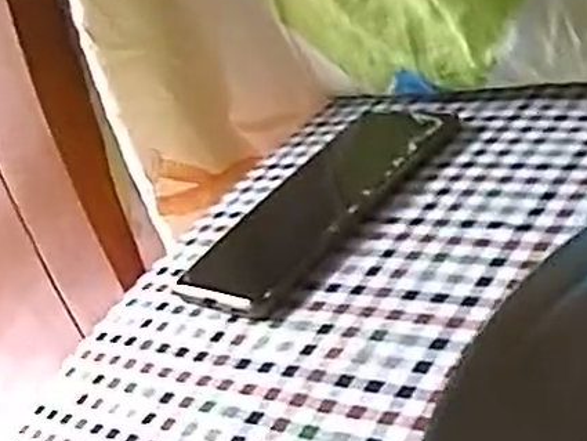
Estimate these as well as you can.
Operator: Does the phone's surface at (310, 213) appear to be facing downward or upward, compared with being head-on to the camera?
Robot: upward
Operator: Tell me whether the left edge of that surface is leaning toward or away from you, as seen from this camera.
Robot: away from me
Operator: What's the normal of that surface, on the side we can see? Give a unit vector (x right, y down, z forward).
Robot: x=-0.39, y=-0.82, z=-0.42
